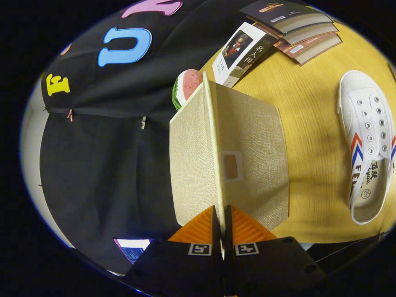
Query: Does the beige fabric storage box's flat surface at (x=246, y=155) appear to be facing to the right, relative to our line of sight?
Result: yes
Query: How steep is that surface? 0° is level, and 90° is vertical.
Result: 84°
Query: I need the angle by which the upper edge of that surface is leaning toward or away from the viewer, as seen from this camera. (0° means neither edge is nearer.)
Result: 11° away
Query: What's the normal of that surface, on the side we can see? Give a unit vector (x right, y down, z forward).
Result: x=0.48, y=-0.17, z=-0.86
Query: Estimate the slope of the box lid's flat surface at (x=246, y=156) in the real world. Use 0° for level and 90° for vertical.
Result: 84°
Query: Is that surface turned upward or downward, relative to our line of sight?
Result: up
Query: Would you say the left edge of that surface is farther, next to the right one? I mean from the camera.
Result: no
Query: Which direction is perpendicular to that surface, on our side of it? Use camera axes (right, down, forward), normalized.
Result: x=0.48, y=-0.17, z=-0.86
